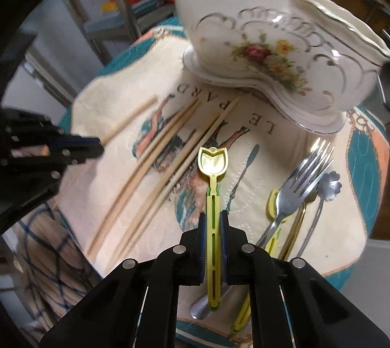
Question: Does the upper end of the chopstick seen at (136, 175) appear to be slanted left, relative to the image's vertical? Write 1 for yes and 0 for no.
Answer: 0

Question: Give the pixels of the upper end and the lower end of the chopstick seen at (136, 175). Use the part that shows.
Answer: (197, 98) and (89, 260)

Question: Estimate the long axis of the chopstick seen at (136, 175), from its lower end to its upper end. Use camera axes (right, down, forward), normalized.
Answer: [0.58, -0.81, 0.11]

